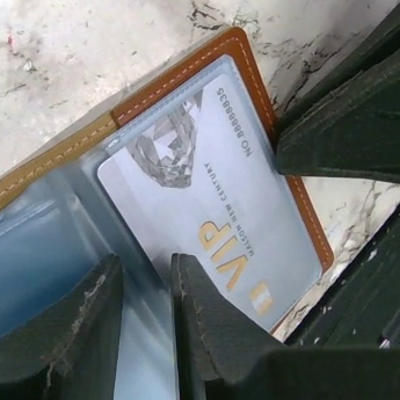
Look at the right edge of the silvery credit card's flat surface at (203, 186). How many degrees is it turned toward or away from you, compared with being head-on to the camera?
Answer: Away by 36 deg.
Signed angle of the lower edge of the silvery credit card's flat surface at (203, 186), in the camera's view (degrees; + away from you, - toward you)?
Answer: 6
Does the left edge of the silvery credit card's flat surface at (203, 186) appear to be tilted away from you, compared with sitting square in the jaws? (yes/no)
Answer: No.
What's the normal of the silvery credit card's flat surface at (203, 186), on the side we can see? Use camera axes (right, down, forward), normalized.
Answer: [0.58, 0.10, -0.81]
